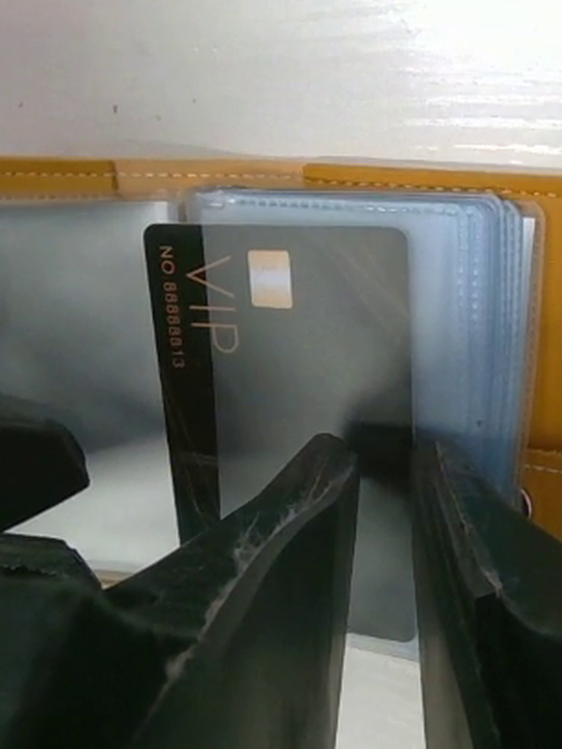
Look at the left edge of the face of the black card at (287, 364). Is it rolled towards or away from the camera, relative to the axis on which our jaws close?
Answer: Away.
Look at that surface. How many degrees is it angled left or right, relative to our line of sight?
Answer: Left by 29°.
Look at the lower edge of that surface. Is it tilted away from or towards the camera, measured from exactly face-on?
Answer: Away.
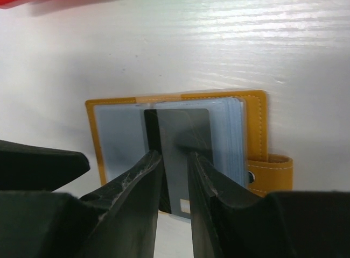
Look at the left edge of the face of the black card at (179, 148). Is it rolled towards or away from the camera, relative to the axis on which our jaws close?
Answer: Away.
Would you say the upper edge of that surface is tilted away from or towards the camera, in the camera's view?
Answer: Towards.
